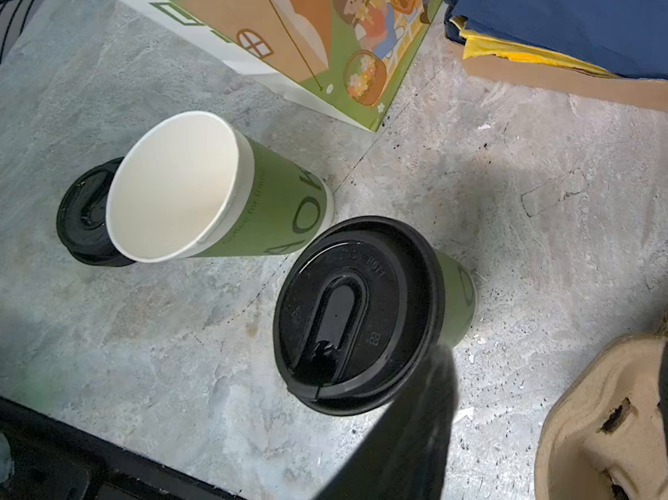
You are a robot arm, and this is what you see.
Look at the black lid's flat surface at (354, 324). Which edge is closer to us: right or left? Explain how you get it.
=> Normal (right, down, forward): x=-0.57, y=-0.17, z=-0.81
Result: the right edge
